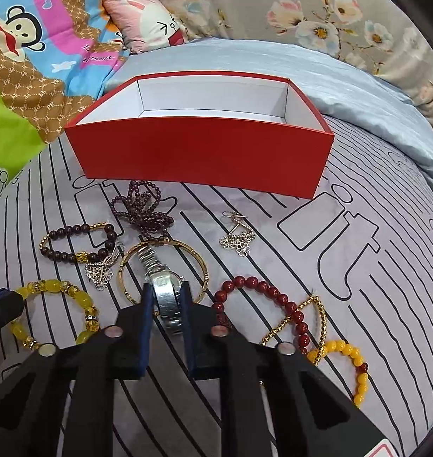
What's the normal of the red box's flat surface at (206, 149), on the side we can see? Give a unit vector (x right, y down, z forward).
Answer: [-0.14, 0.80, -0.59]
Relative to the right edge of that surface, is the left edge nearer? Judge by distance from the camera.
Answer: no
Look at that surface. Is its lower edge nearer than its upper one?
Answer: no
